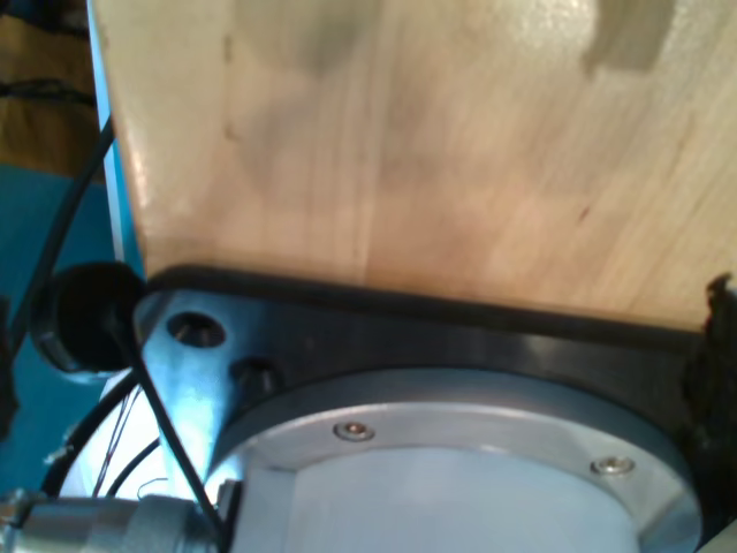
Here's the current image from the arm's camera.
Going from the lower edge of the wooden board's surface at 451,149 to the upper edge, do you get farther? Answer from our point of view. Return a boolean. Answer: false
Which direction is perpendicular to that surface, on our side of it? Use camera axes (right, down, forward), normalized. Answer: (-0.08, 0.72, -0.69)
